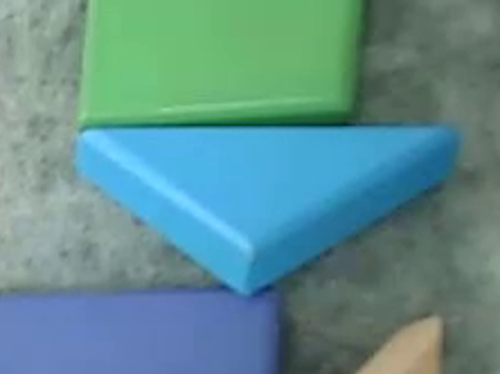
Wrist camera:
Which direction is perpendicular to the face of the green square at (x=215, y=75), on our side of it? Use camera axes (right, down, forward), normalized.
[0.04, -0.33, -0.94]
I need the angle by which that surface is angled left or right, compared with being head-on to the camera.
0°.
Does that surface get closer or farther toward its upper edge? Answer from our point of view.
Farther.
